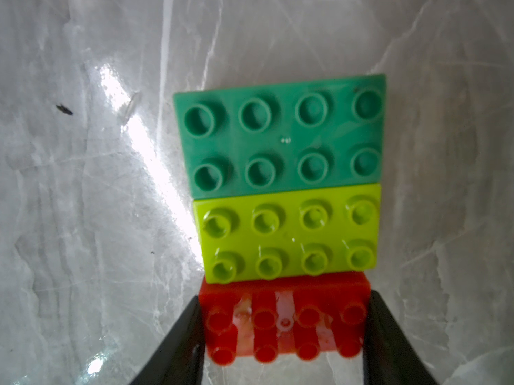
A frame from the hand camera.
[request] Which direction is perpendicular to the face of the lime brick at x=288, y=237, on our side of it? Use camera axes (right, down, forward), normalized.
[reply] [-0.02, 0.34, -0.94]
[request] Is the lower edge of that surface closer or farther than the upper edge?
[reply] farther
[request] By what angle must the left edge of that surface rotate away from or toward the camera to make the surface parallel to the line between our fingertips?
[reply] turn it 2° away from the camera
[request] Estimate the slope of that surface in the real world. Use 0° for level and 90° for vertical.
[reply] 1°
